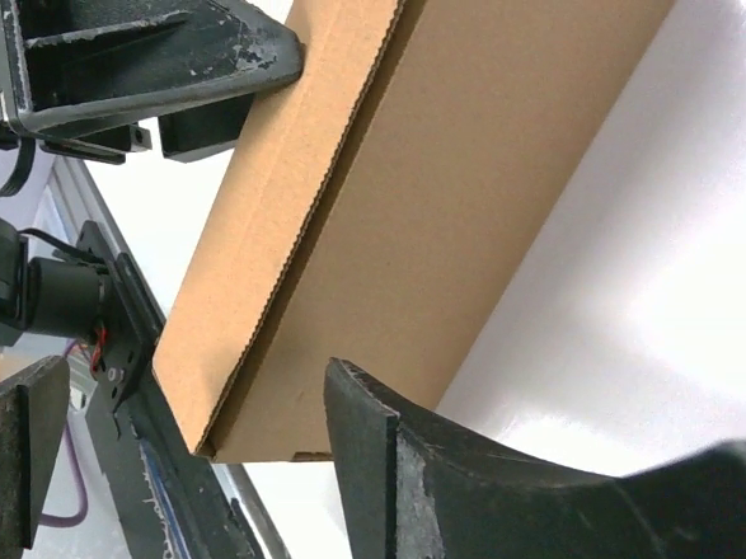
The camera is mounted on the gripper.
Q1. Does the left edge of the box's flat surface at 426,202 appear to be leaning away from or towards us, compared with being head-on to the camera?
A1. Towards

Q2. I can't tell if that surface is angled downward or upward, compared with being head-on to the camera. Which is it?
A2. Down

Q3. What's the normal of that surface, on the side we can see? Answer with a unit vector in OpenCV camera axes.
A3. [0.62, 0.41, -0.67]

